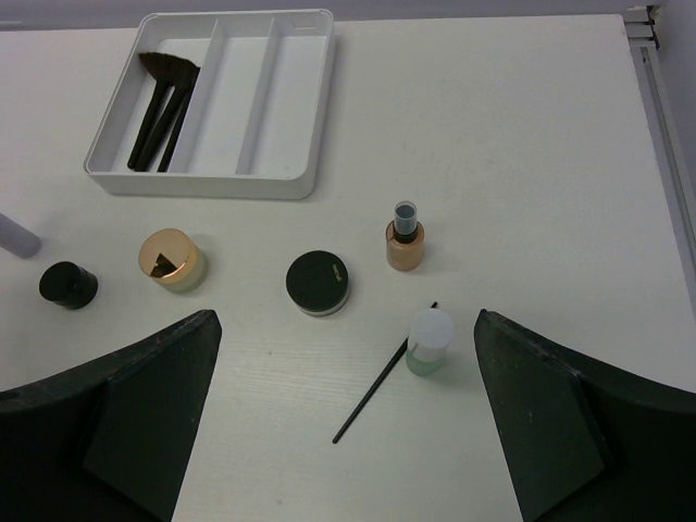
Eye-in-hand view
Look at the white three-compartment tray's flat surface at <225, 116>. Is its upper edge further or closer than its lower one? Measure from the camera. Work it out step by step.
Normal (right, down, forward): x=-0.07, y=-0.40, z=-0.91
Result: further
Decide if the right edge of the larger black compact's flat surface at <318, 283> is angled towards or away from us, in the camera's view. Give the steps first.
Normal (right, down, forward): x=-0.11, y=-0.36, z=-0.92
Result: towards us
